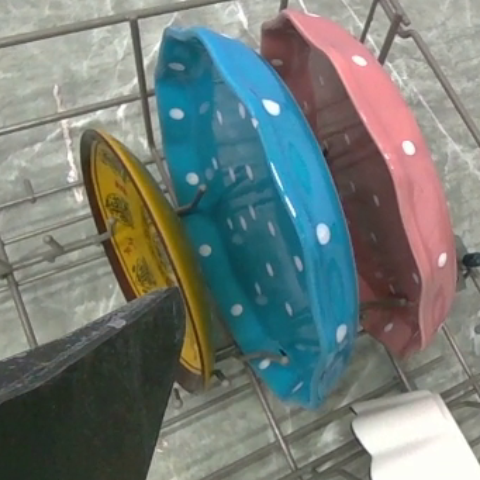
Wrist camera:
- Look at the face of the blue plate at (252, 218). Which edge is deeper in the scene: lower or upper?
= Lower.
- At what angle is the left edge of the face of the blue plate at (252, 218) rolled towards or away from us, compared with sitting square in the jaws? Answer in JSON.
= {"direction": "away", "degrees": 55}
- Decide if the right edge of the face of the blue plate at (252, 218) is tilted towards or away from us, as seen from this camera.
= Towards.
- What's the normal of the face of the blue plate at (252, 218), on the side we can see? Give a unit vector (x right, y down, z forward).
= x=-0.91, y=0.31, z=-0.28
